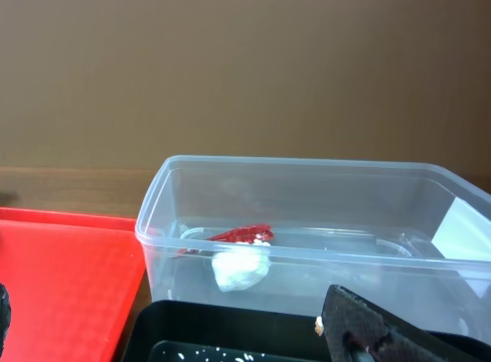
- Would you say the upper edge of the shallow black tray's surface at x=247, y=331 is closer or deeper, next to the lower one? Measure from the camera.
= Closer
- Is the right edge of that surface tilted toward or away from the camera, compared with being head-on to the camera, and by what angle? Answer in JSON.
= {"direction": "away", "degrees": 2}
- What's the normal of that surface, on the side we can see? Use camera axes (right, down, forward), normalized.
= (0.05, 0.37, -0.93)
